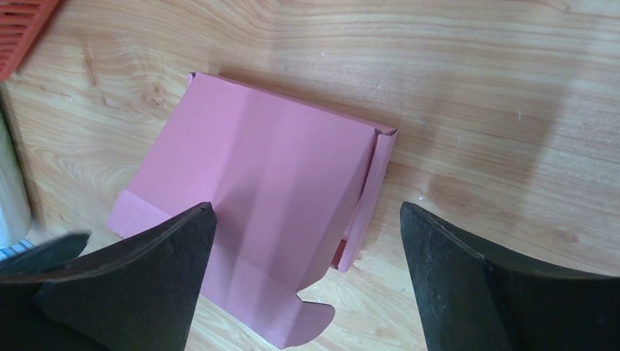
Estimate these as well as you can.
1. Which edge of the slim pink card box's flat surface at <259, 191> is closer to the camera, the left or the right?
the right edge
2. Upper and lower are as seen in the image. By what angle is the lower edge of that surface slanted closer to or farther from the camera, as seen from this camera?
closer to the camera by 15°
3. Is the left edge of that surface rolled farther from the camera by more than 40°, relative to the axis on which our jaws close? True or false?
false
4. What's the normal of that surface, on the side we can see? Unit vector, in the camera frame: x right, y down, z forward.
x=-0.30, y=-0.27, z=-0.91
